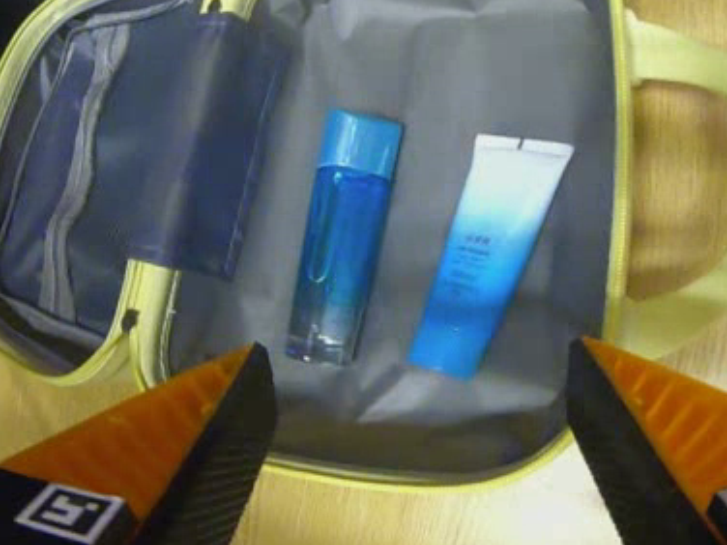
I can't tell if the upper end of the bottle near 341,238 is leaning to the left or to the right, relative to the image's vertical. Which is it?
right
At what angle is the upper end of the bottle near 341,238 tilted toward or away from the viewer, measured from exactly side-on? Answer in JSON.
{"direction": "away", "degrees": 3}
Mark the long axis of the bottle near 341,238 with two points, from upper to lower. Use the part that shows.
366,114 and 317,363
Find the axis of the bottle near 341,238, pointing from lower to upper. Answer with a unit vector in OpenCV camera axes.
(0.17, -0.99, -0.01)
